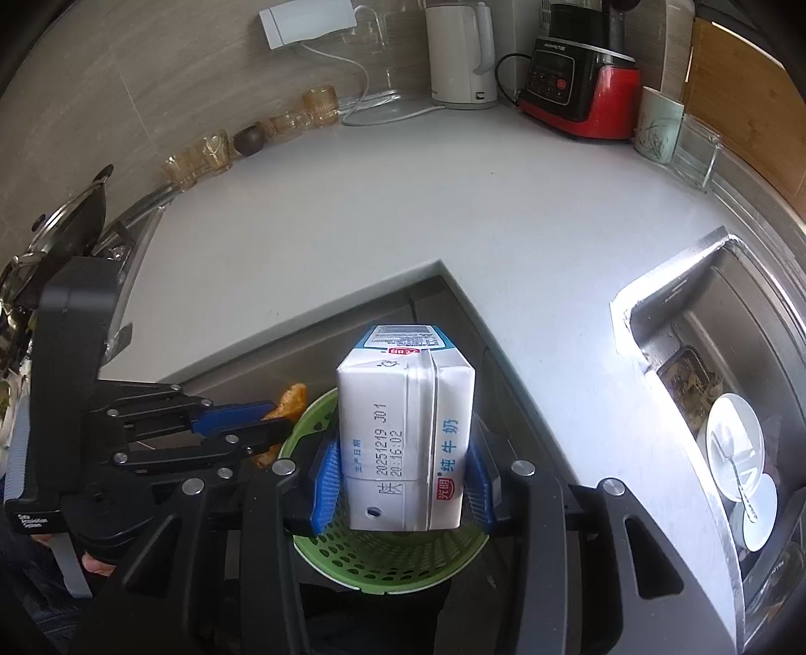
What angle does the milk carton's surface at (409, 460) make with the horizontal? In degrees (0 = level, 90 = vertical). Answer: 42°
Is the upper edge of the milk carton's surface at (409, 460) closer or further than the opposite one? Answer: closer
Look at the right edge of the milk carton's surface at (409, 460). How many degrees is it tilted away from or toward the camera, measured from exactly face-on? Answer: 2° away
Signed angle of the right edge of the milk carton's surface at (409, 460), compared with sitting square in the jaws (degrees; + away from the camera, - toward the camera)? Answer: 0
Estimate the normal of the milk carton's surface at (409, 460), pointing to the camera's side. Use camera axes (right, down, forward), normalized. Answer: x=0.01, y=0.12, z=-0.99
